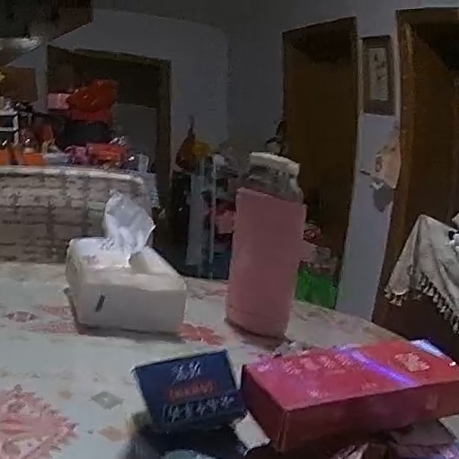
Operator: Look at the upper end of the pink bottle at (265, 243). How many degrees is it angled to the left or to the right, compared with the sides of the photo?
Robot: To the right by 4 degrees.
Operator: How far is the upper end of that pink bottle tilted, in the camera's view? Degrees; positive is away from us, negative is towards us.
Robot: -5
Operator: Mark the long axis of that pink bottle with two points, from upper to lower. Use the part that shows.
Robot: (269, 153) and (256, 334)
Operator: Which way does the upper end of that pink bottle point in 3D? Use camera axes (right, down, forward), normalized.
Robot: (0.13, -0.99, -0.08)
